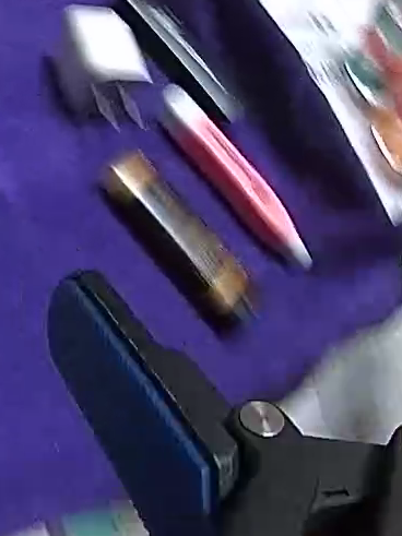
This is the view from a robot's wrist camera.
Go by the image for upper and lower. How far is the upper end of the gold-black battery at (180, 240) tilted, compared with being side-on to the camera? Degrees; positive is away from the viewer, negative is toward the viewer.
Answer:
-7
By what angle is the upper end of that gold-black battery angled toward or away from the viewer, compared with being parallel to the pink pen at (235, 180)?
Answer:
1° toward the viewer
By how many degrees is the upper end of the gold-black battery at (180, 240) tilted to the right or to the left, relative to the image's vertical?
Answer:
40° to the left
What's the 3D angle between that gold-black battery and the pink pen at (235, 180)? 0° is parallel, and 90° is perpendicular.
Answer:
1°
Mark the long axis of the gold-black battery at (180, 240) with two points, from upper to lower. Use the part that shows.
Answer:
(113, 162) and (243, 319)
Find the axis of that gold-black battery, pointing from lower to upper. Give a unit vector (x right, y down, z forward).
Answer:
(-0.65, -0.74, -0.17)
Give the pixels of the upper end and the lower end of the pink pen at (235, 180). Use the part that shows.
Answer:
(158, 96) and (307, 268)
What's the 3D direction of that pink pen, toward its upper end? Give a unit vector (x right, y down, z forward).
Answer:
(-0.66, -0.73, -0.16)
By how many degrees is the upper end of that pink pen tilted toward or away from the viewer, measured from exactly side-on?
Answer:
6° toward the viewer
